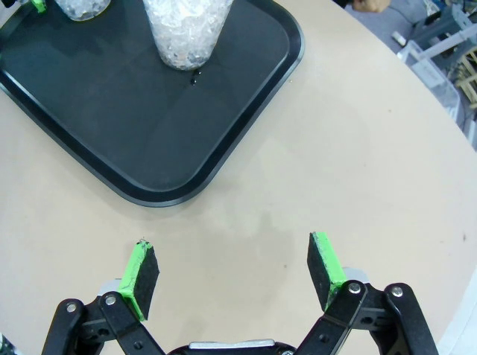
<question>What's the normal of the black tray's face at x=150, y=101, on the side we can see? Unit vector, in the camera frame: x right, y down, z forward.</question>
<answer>x=0.19, y=-0.11, z=-0.98</answer>
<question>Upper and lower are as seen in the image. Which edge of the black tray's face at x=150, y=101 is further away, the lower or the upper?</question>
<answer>Upper</answer>
